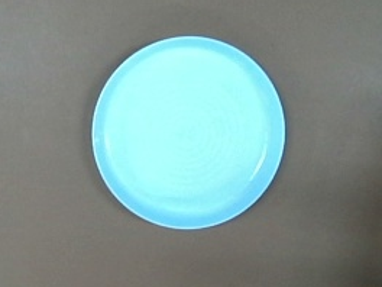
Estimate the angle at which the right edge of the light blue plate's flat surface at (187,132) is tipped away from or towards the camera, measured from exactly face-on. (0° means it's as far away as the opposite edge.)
away from the camera by 4°
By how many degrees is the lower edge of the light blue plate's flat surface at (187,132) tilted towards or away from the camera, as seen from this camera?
away from the camera by 3°
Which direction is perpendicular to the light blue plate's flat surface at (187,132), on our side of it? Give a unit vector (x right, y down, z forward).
(0.07, 0.07, -1.00)
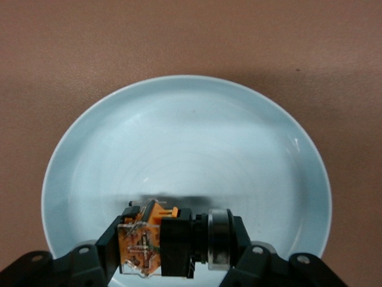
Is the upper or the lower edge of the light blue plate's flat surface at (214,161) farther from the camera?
the lower edge
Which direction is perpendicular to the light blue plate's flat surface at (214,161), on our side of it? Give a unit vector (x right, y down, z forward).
(-0.04, 0.25, -0.97)
